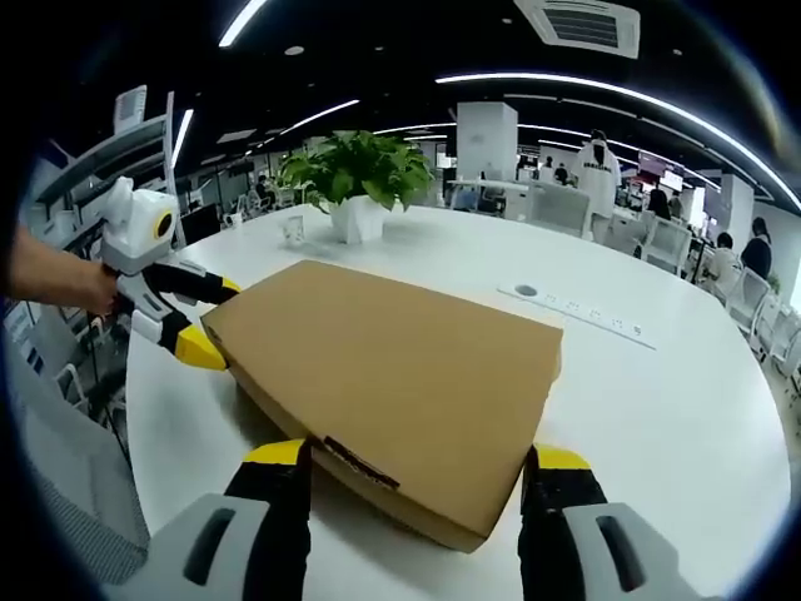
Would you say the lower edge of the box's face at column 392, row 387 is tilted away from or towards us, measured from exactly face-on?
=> towards
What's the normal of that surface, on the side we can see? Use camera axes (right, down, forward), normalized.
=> x=-0.08, y=-0.86, z=-0.50
